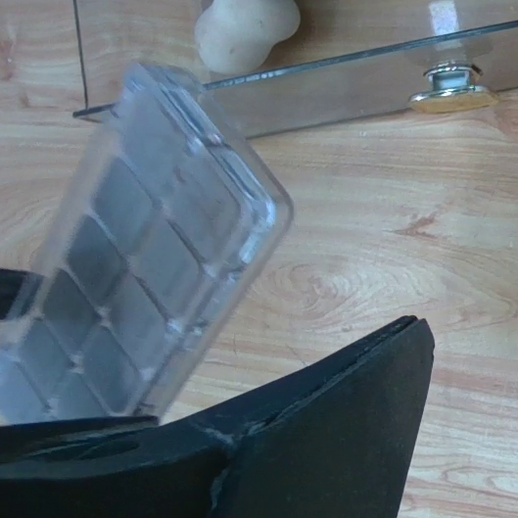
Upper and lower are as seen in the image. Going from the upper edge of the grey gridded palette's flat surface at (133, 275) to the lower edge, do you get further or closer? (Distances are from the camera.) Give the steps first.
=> Normal (right, down, forward): [-0.73, 0.17, -0.66]
Result: further
